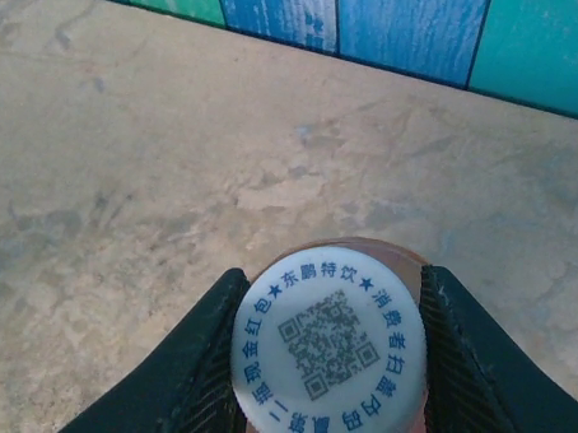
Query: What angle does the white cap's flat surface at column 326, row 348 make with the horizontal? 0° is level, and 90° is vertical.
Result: 4 deg
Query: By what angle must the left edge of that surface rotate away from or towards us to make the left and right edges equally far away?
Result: turn it 3 deg towards us
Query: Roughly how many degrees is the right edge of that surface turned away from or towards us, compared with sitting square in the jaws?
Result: 1 deg towards
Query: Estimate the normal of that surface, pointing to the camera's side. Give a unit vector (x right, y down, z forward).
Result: (-0.12, -0.34, -0.93)
